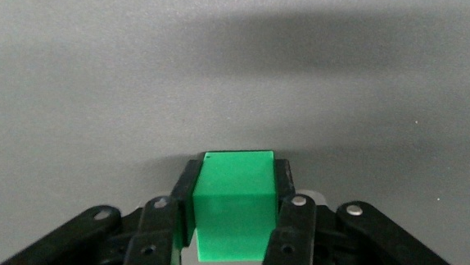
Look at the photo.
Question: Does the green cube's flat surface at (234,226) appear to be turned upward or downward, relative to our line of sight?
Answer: down

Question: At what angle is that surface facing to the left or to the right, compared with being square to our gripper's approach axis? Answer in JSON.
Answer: {"direction": "left", "degrees": 1}

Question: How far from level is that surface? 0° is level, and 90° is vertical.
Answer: 6°

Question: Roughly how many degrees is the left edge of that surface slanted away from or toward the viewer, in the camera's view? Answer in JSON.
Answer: {"direction": "away", "degrees": 6}

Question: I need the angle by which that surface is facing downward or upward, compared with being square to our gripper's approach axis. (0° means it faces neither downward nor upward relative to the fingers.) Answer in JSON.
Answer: {"direction": "down", "degrees": 3}

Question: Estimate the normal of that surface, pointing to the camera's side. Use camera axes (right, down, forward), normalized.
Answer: (-0.10, 0.32, -0.94)

